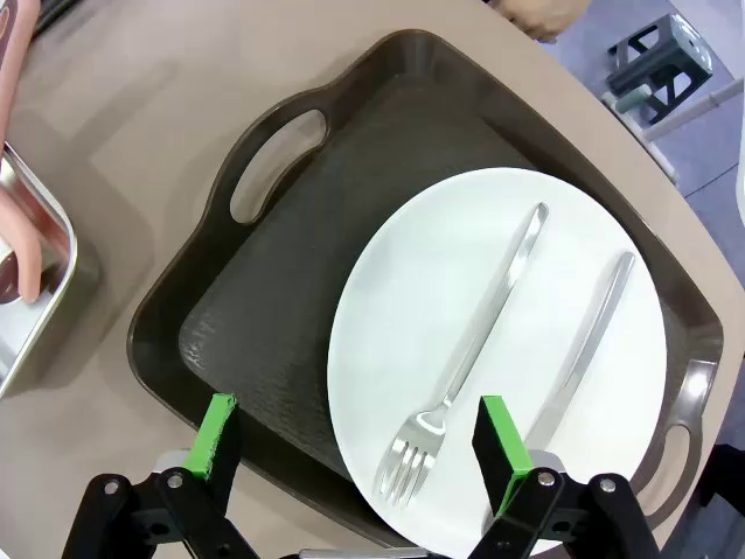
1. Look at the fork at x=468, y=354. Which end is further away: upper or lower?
Upper
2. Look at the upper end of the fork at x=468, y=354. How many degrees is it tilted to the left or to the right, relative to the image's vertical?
Right by 28°
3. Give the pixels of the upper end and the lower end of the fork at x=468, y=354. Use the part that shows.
x=541, y=202 and x=384, y=499
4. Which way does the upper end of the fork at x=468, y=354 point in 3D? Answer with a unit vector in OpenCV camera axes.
[0.50, -0.84, 0.20]
